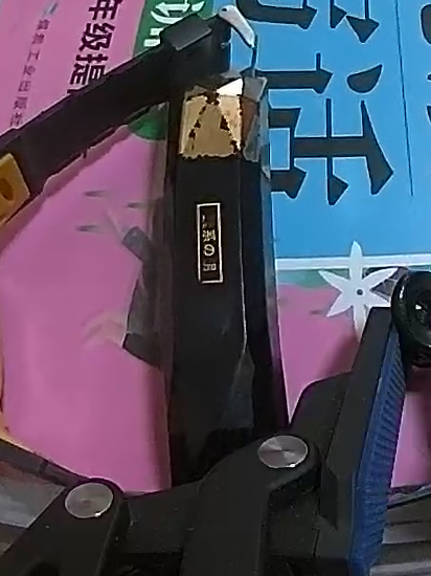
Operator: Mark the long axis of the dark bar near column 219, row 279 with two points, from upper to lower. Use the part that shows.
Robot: column 222, row 73 and column 233, row 484
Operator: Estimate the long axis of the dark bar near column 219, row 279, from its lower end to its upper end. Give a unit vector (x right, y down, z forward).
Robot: [-0.01, -0.97, 0.25]
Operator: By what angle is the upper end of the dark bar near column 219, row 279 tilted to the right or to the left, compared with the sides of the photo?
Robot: 1° left
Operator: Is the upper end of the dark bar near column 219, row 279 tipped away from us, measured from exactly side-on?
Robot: Yes
